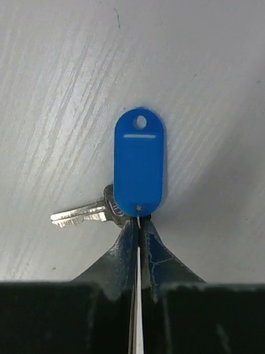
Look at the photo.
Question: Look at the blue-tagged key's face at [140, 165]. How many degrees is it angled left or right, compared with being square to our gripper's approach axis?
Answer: Left by 3°.

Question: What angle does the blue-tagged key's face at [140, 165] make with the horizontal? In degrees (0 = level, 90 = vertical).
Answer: 9°.

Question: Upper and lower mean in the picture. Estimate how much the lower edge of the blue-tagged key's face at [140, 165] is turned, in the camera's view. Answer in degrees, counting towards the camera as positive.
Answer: -7

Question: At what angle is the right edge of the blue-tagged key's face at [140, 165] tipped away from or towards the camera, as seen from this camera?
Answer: Towards the camera by 3°.

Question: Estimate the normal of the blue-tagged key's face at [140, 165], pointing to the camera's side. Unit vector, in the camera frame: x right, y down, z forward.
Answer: [-0.07, 0.16, -0.98]

